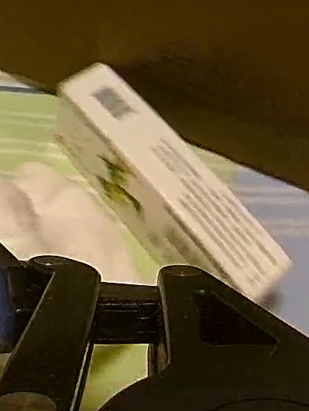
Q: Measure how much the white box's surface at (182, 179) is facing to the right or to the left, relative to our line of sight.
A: to the right by 14°
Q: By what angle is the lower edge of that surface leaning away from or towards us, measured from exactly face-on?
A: towards us by 30°
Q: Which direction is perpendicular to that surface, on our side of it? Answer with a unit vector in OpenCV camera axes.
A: (0.18, -0.46, -0.87)
